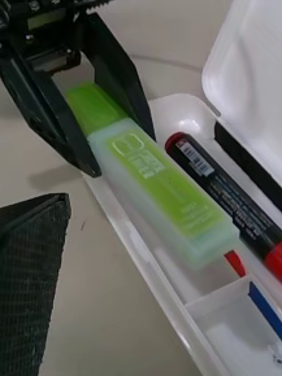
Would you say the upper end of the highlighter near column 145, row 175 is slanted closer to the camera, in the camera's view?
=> no
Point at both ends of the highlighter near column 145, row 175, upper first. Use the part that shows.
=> column 72, row 87 and column 217, row 260
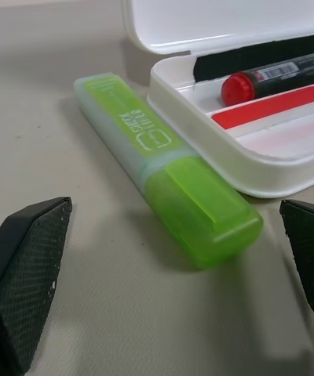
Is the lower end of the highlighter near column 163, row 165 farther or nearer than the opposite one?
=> nearer
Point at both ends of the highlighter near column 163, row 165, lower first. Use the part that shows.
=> column 237, row 255 and column 86, row 72
